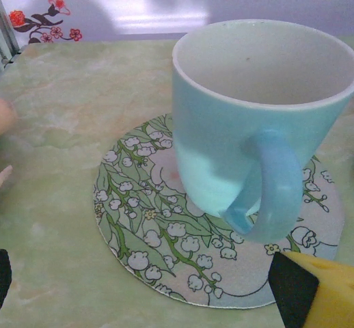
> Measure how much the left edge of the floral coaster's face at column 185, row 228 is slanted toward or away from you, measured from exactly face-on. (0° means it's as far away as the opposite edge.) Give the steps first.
Normal (right, down, forward): [0.04, -0.67, -0.74]
Result: Toward by 5 degrees
